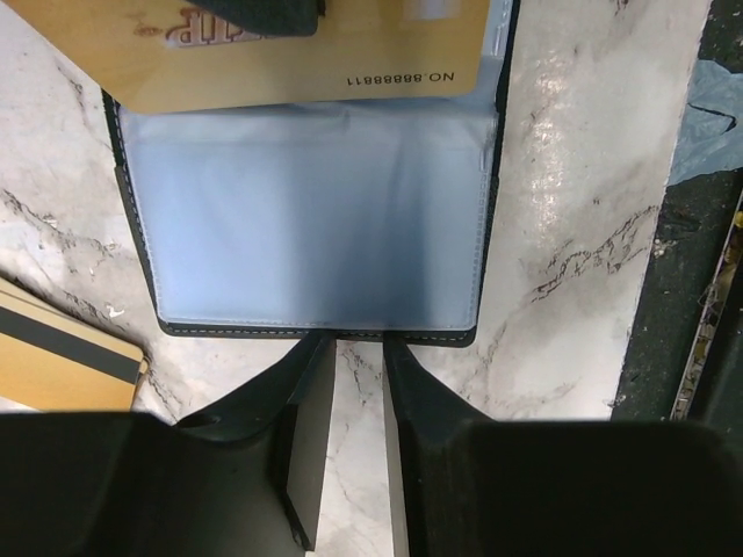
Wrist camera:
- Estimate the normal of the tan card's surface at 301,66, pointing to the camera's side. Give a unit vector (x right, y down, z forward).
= x=-0.04, y=0.98, z=-0.22
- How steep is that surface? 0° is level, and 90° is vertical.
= 48°
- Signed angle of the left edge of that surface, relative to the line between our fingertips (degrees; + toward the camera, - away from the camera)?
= -2
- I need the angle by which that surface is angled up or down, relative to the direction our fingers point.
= 28° down
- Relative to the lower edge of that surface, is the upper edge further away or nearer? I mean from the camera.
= Nearer
